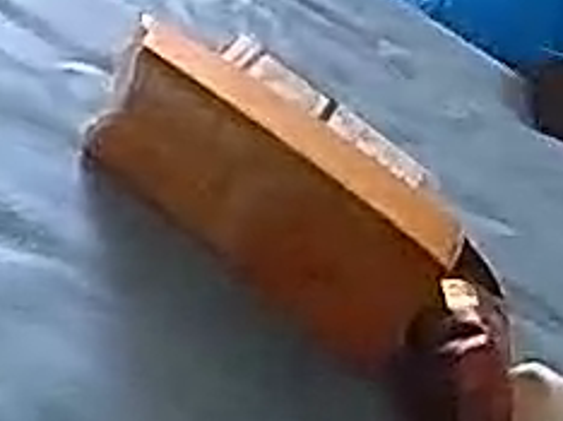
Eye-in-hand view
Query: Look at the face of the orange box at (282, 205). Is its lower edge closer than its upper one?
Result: No
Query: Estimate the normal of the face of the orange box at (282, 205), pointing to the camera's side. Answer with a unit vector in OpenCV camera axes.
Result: [-0.27, 0.43, -0.86]
